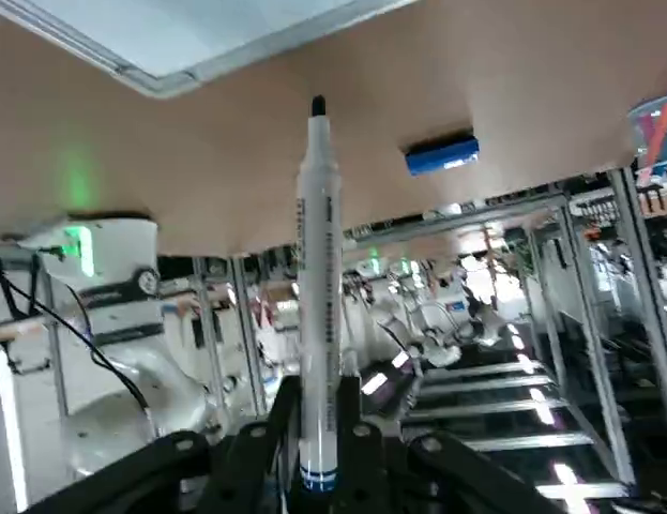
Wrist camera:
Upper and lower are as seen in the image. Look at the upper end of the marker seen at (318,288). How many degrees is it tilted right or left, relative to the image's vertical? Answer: 0 degrees
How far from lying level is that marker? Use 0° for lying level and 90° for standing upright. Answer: 76 degrees
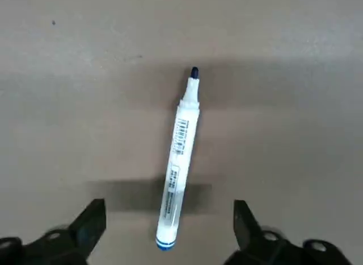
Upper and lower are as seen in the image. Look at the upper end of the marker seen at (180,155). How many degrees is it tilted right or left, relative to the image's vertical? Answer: Right by 10 degrees
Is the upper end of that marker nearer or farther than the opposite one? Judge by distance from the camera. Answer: Nearer
